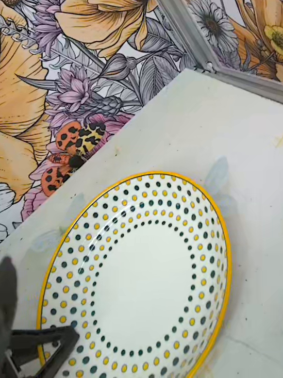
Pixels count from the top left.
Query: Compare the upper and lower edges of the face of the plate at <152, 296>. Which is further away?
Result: the upper edge
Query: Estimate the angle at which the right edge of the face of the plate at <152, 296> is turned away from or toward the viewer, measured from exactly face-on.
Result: toward the viewer by 28°
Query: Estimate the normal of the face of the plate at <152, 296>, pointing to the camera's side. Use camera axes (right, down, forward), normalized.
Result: (-0.47, -0.49, -0.73)
